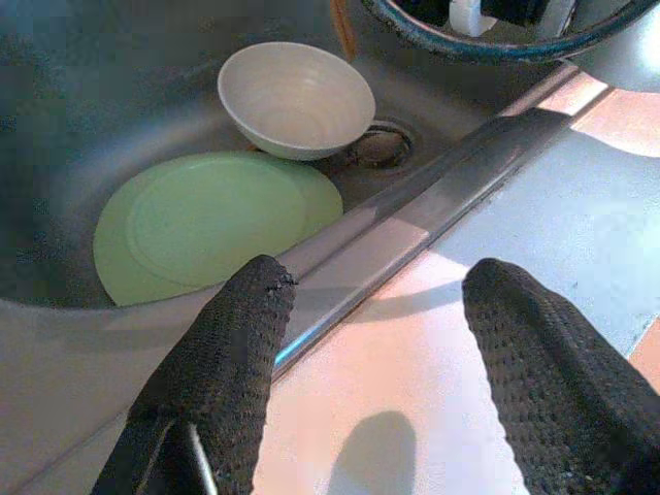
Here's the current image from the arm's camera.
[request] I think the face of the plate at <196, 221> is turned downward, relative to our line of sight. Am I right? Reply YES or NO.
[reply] NO
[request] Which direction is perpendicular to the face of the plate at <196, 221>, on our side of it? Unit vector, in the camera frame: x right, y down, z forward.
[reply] [0.00, -0.59, -0.81]
